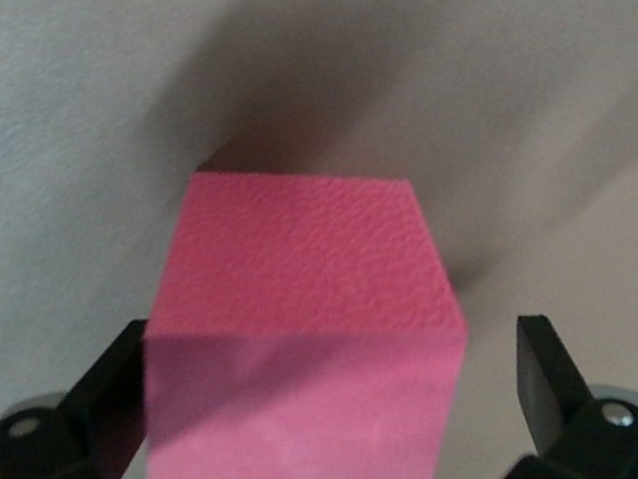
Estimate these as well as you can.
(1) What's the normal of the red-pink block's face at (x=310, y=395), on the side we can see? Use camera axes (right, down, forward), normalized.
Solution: x=0.06, y=0.56, z=-0.83
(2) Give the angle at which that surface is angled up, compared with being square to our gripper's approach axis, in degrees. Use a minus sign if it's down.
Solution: -16
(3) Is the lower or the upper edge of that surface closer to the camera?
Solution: The upper edge
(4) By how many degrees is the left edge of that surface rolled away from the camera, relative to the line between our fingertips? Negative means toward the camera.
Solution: -8
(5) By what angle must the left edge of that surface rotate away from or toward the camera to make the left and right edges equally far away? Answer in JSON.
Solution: {"turn": "away", "degrees": 5}
